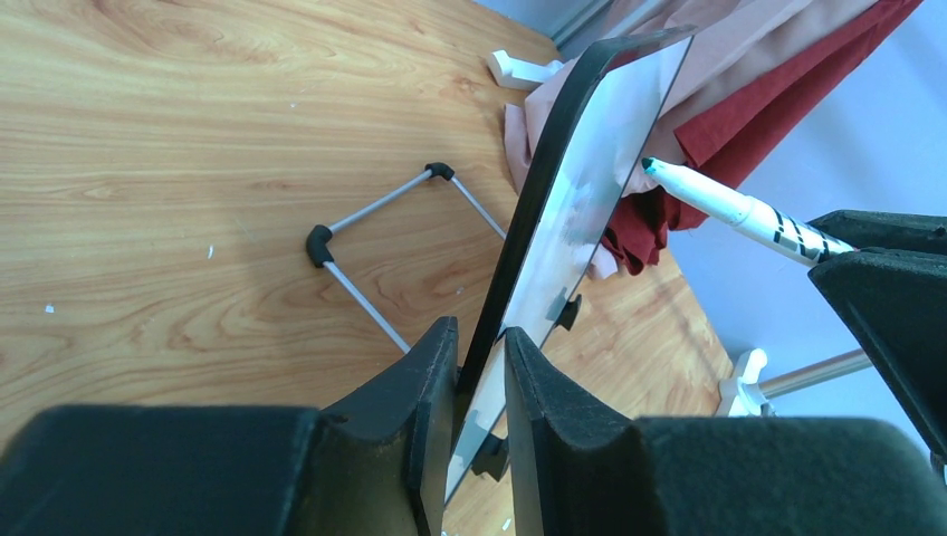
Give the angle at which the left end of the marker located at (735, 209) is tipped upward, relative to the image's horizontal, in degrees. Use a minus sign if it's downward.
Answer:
26
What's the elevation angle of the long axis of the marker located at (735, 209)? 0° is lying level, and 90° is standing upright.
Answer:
24°
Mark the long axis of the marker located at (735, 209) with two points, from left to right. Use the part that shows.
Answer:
(641, 162) and (844, 263)
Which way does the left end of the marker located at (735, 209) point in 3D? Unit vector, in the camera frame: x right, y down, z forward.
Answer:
x=-0.91, y=-0.41, z=-0.06
